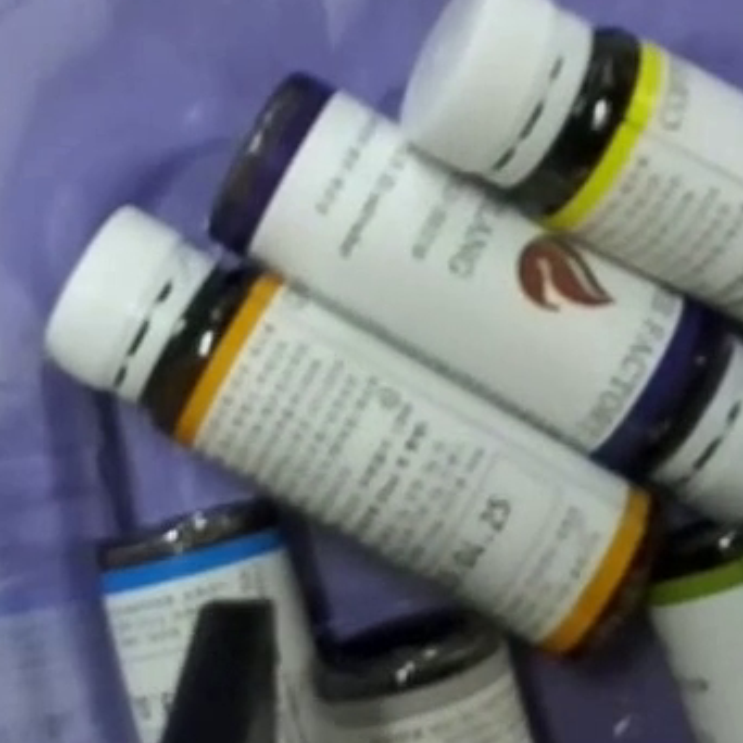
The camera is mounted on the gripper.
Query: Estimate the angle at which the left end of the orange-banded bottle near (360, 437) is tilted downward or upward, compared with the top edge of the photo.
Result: up by 29 deg
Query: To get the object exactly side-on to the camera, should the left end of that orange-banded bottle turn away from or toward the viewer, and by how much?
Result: turn it toward the viewer by 1 deg
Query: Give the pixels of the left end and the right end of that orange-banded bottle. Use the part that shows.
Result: (70, 275) and (644, 596)
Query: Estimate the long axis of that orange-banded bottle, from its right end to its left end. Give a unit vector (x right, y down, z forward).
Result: [-0.87, -0.49, 0.03]
